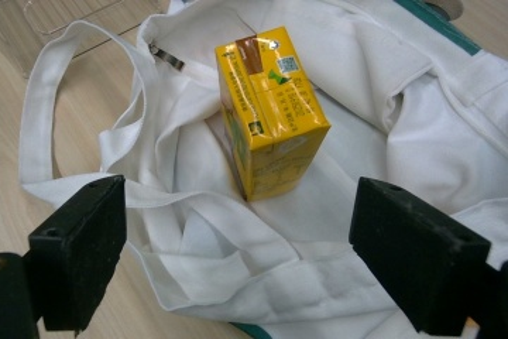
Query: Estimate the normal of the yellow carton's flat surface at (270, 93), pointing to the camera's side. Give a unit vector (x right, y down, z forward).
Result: x=0.02, y=-0.31, z=-0.95
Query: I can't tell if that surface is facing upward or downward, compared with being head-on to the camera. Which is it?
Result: Up.
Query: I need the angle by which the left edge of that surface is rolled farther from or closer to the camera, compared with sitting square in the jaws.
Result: 7° farther.
